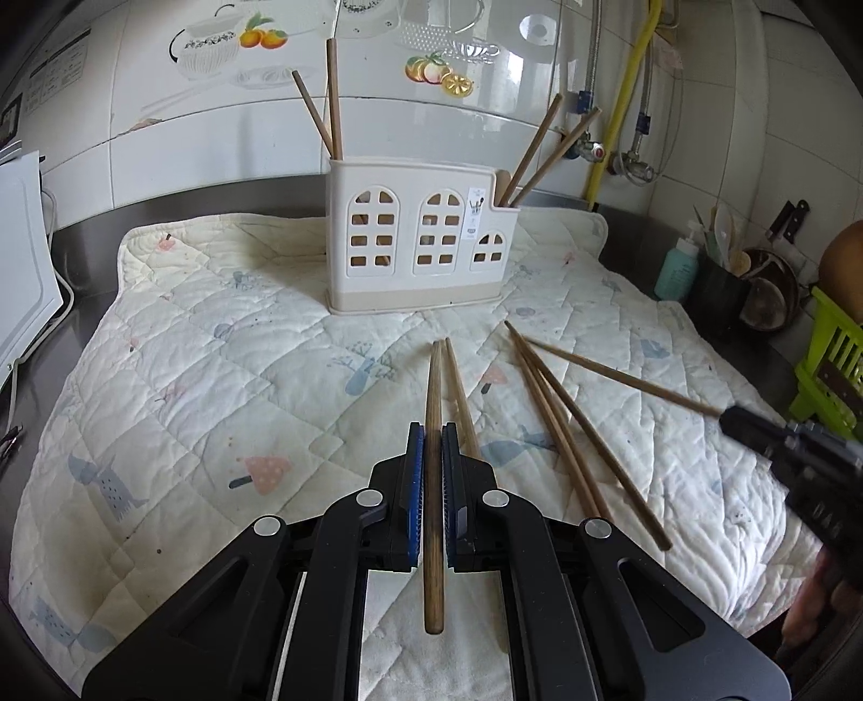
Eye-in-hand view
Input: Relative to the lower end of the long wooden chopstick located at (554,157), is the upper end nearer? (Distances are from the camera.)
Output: Yes.
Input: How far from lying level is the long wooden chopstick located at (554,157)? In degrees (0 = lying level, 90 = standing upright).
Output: 58°.
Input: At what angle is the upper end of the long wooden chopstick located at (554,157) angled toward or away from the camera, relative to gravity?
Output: Toward the camera by 18°.
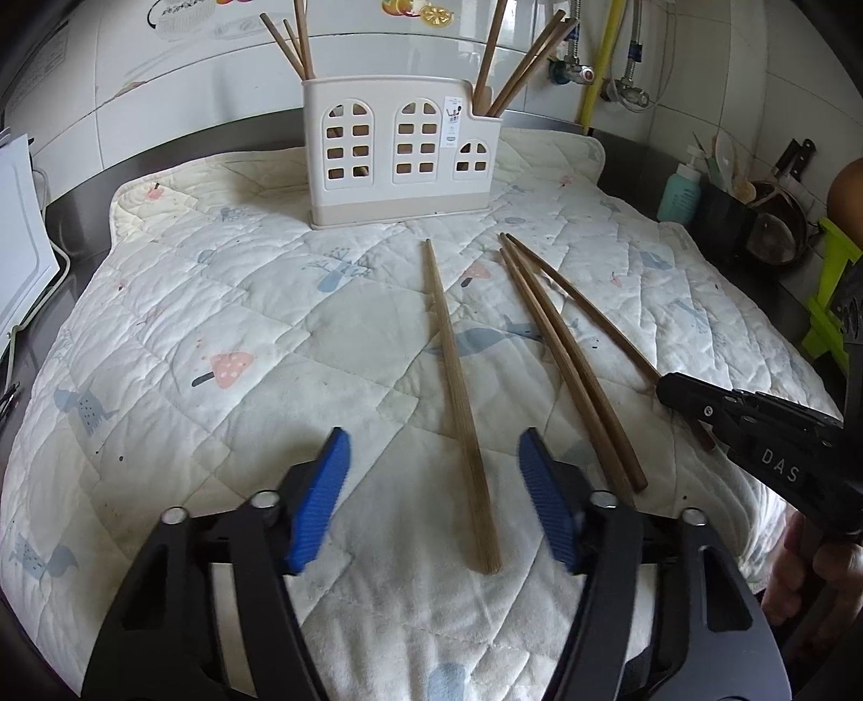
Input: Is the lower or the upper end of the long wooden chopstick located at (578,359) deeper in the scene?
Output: The upper end.
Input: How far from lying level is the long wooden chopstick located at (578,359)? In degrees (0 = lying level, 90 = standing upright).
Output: 0°.
